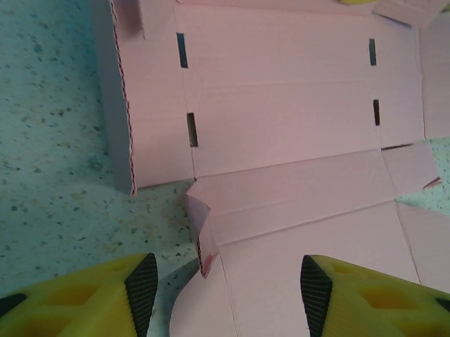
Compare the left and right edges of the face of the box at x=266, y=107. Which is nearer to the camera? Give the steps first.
Normal (right, down, forward): (0.34, 0.00, -0.94)
Result: Left
